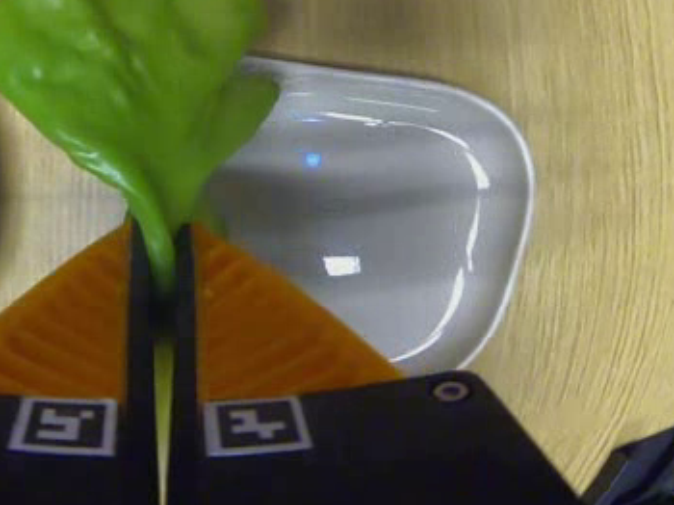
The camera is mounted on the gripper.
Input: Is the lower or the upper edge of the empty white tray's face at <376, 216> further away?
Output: lower
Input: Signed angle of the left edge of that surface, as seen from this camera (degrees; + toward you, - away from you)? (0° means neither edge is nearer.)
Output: 8
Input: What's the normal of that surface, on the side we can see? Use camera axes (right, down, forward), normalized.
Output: x=0.07, y=0.25, z=-0.97
